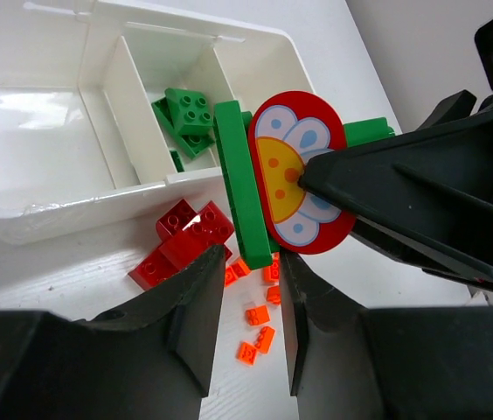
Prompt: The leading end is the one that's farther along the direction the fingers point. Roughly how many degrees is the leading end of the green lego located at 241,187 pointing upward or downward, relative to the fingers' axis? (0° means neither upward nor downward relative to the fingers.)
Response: 41° up

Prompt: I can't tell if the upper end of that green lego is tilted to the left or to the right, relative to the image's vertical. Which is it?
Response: Left

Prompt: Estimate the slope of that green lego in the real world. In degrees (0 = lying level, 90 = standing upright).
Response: 12°

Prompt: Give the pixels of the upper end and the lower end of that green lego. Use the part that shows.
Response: 222,102 and 258,268

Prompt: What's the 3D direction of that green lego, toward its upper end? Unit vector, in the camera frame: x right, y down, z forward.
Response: x=-0.21, y=-0.98, z=0.00

